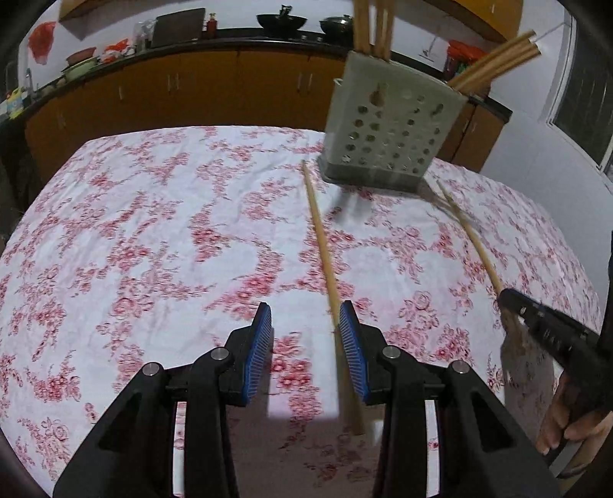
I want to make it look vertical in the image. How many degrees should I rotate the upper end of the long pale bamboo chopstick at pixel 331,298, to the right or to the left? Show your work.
Ends: upper 304,159; lower 354,435
Result: turn it to the right by 10°
